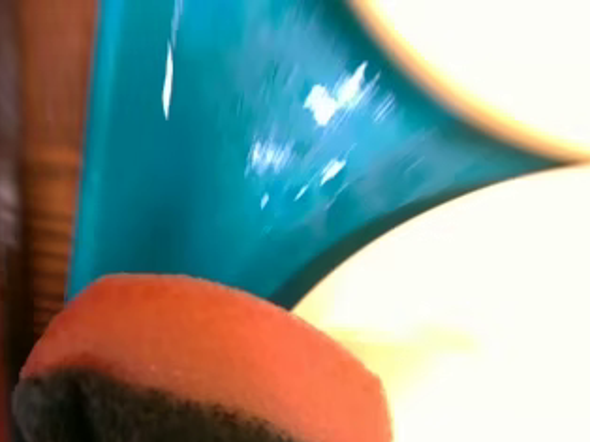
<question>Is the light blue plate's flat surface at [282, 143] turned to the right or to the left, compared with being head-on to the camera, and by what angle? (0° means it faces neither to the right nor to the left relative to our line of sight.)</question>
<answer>5 degrees right.</answer>
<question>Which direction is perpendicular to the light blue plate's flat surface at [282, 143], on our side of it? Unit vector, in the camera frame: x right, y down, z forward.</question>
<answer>x=0.11, y=0.05, z=-0.99</answer>
